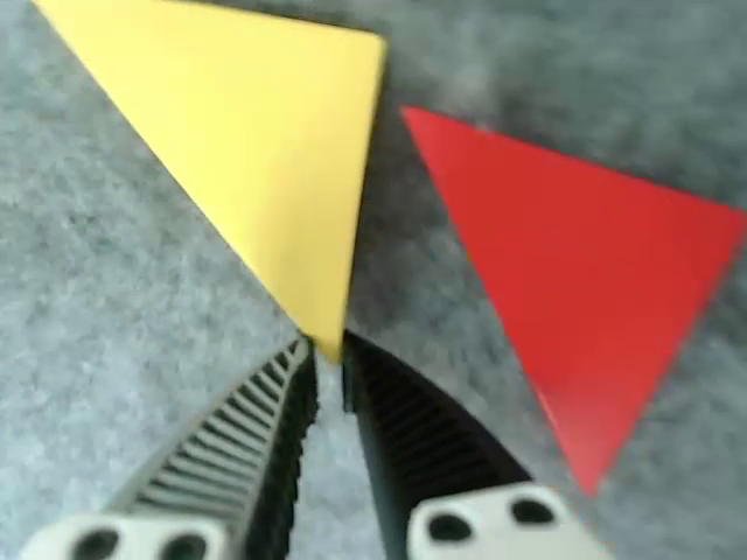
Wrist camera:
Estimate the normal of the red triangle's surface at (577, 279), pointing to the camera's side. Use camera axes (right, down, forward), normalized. (-0.23, 0.28, -0.93)
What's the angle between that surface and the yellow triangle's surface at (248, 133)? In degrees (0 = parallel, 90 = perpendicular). 3°.
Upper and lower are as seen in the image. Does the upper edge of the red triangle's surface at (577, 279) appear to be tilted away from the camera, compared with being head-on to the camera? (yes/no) No.
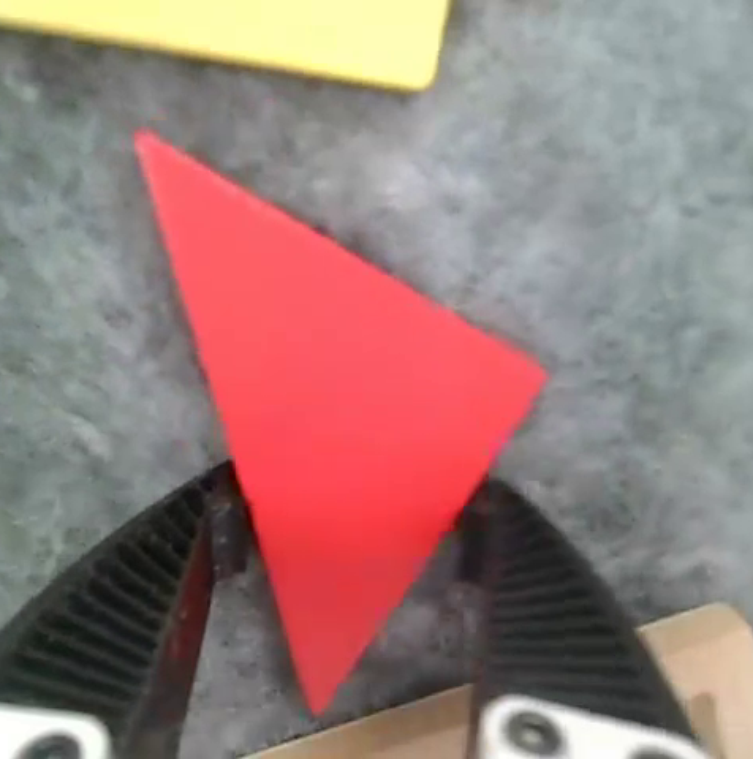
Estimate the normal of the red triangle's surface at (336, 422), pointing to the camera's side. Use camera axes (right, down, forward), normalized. (0.15, 0.27, -0.95)
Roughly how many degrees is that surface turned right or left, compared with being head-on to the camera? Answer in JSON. {"direction": "right", "degrees": 6}
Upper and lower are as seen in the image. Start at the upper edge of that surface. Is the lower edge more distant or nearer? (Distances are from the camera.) More distant.
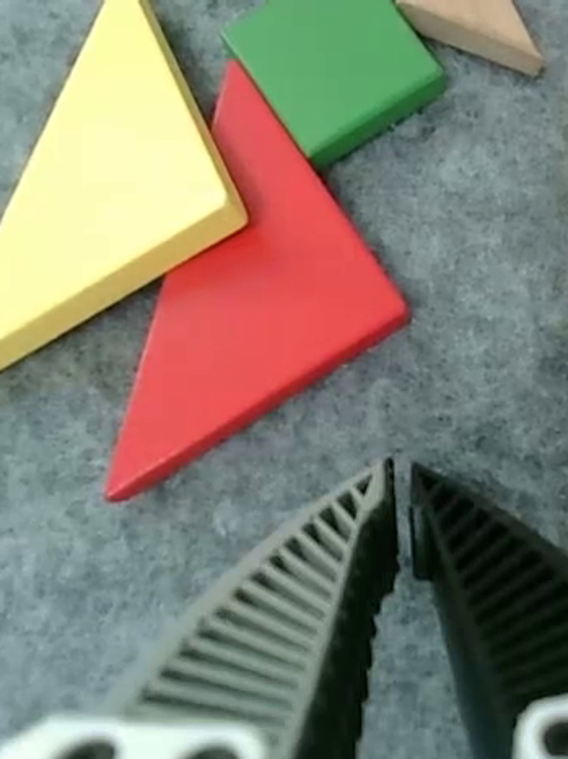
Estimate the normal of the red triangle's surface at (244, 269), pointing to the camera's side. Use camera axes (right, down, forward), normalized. (-0.23, -0.23, -0.95)
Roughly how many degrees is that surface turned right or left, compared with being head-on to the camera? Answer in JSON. {"direction": "left", "degrees": 17}
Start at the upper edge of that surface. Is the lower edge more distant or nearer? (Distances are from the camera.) Nearer.
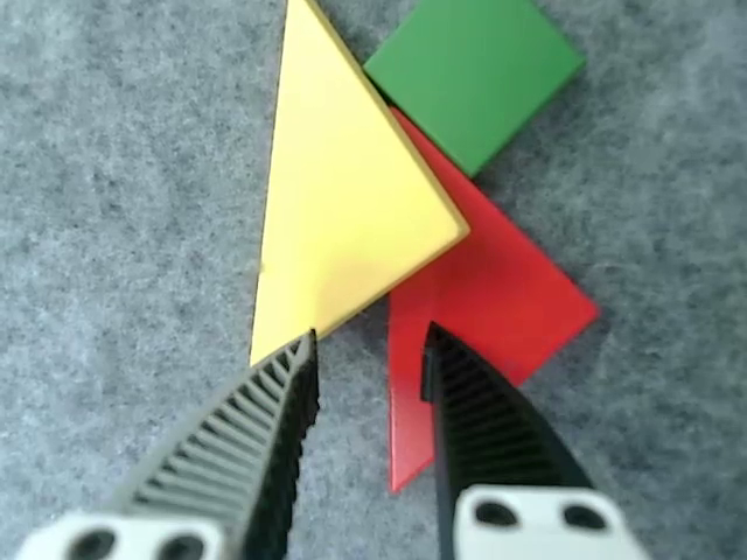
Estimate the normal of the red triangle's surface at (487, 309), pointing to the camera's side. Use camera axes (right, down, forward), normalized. (-0.13, 0.16, -0.98)
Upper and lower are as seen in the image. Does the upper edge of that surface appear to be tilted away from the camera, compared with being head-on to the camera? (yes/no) No.
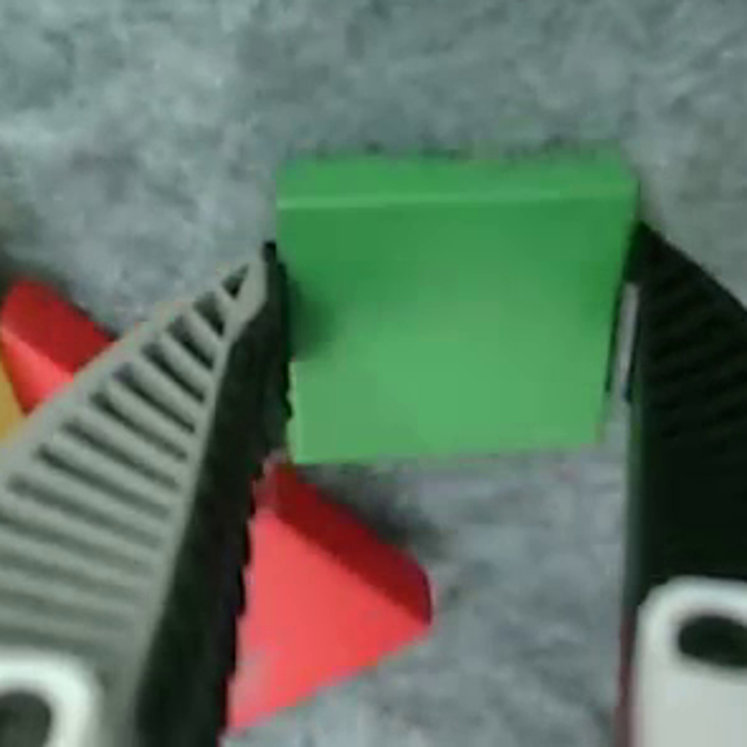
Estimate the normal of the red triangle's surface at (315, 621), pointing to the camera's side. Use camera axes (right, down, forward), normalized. (-0.04, 0.68, -0.73)
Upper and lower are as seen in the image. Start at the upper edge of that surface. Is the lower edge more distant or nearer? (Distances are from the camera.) More distant.
